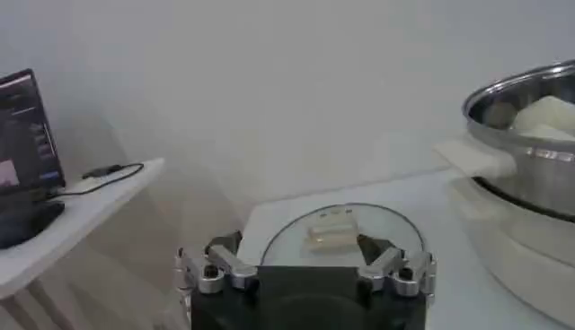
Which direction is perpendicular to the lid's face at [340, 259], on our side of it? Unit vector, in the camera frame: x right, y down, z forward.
x=-0.28, y=-0.88, z=-0.37
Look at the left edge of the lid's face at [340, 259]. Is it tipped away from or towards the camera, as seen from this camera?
Away.
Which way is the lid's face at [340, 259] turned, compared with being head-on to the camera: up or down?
Up.
